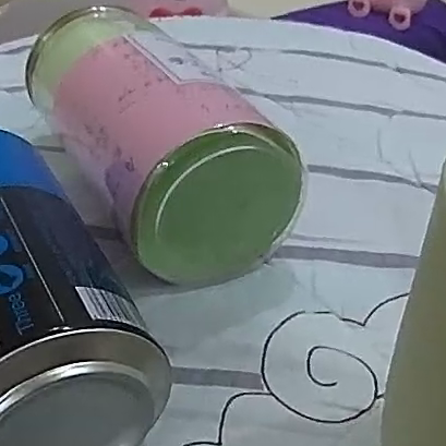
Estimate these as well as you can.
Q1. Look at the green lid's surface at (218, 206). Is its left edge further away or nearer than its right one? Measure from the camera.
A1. nearer

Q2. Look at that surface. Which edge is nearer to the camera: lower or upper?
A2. upper

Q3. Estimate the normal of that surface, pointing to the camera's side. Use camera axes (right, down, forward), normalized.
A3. [0.43, 0.54, -0.73]

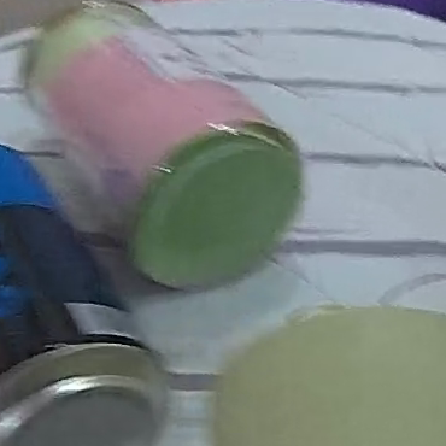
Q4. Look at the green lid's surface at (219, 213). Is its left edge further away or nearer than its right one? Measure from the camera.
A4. nearer

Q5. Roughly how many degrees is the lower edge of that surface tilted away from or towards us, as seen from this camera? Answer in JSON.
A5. {"direction": "away", "degrees": 34}

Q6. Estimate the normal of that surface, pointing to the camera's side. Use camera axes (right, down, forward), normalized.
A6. [0.44, 0.51, -0.74]

